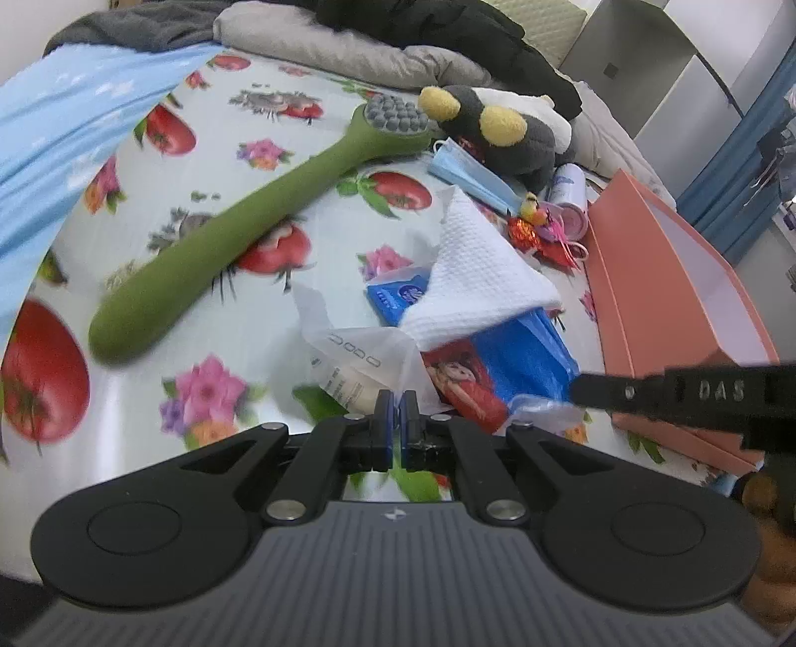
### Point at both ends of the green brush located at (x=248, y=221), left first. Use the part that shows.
(x=97, y=361) and (x=421, y=107)

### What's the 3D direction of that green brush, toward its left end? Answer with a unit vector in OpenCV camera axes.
[-0.36, 0.66, -0.66]

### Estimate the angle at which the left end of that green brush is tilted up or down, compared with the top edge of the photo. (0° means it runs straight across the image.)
Down by 38°

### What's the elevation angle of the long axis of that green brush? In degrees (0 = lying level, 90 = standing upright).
1°

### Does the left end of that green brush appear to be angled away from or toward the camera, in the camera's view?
Toward

